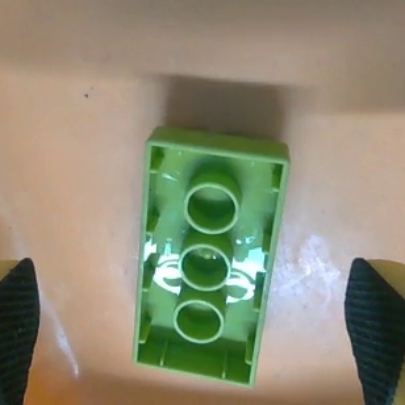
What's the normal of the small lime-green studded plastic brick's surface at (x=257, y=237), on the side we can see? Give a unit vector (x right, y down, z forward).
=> (-0.14, 0.48, -0.87)
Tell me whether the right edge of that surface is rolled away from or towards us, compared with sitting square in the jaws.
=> towards us
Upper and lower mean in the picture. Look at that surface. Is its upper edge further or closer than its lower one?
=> closer
